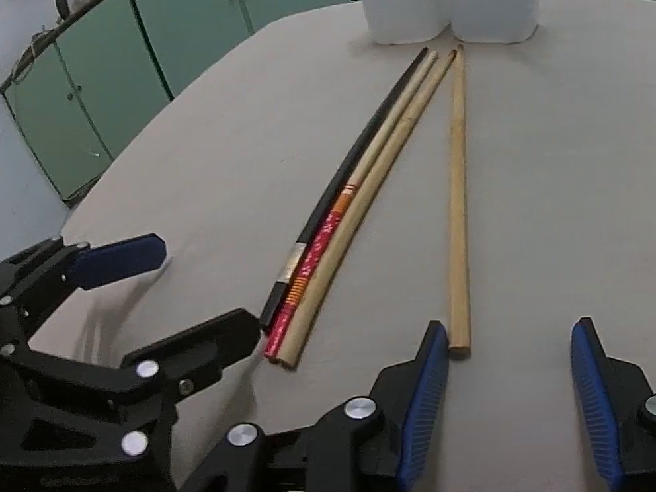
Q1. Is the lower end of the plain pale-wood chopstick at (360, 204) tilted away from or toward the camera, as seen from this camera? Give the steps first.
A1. Ends: lower (284, 366); upper (454, 50)
Axis, upper to lower (right, down, forward): x=-0.42, y=0.77, z=-0.49
Result: toward the camera

